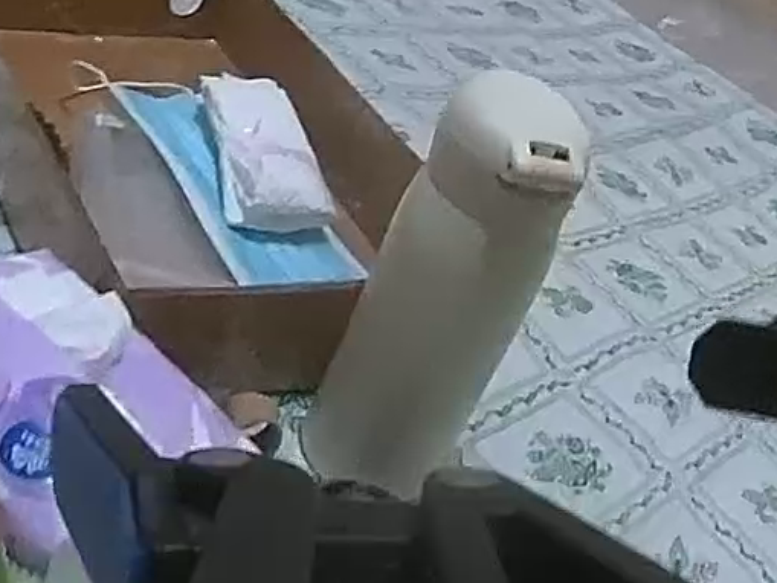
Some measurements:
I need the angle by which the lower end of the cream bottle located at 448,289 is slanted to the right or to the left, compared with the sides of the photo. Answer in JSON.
{"direction": "left", "degrees": 24}
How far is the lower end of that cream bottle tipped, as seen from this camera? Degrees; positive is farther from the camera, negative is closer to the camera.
31
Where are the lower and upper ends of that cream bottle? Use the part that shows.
347,494 and 535,78
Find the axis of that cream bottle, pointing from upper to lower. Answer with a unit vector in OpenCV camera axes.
(-0.34, 0.79, 0.51)
